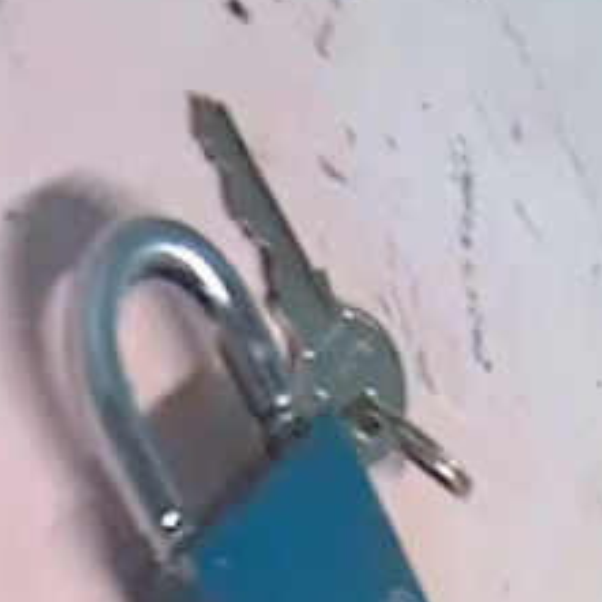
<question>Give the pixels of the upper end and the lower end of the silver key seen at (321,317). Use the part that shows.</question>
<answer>(189,102) and (441,514)</answer>
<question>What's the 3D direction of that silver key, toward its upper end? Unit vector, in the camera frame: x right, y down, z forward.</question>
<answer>x=-0.61, y=-0.78, z=-0.17</answer>
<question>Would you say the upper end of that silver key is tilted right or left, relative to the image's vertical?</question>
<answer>Left.</answer>
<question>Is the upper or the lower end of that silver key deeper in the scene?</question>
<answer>Lower.</answer>
